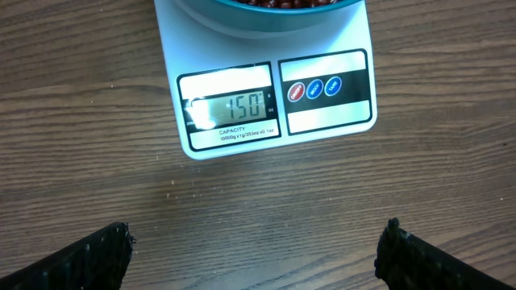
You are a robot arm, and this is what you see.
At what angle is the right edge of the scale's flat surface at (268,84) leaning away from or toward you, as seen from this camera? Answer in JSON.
{"direction": "away", "degrees": 8}
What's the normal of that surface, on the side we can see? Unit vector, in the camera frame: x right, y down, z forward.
x=0.10, y=0.13, z=-0.99
